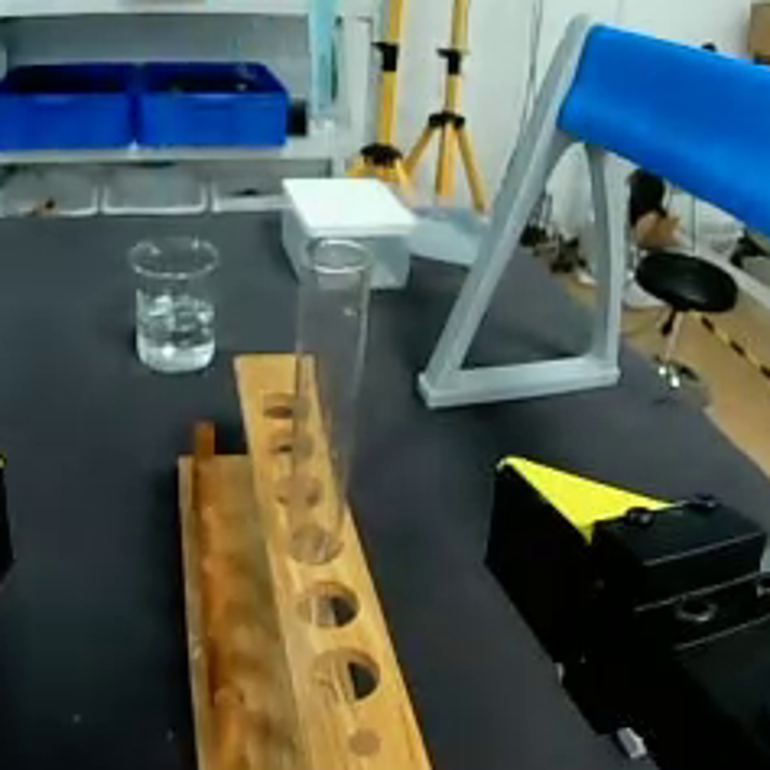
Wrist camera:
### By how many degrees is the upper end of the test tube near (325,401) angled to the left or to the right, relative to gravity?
0 deg

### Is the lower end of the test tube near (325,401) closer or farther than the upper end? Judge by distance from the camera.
farther

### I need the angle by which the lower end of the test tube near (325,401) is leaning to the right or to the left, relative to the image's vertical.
6 deg left

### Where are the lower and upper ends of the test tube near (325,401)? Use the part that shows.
(306,563) and (341,239)

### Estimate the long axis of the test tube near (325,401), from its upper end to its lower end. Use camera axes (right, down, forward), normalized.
(-0.12, 0.82, 0.56)

